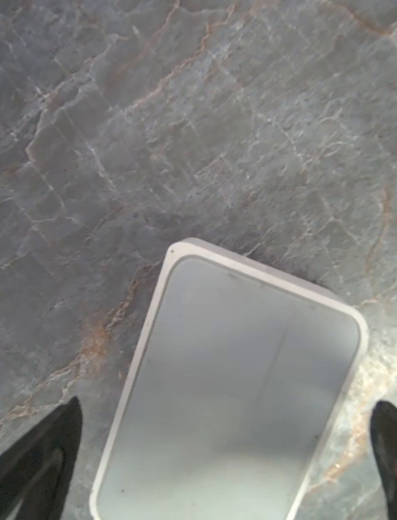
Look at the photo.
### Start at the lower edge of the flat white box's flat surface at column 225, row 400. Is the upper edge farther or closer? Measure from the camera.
Closer

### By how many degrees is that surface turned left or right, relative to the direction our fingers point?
Left by 5 degrees

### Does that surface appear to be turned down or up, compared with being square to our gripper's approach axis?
Up

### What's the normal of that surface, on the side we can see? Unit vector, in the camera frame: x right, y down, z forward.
x=-0.13, y=0.14, z=-0.98

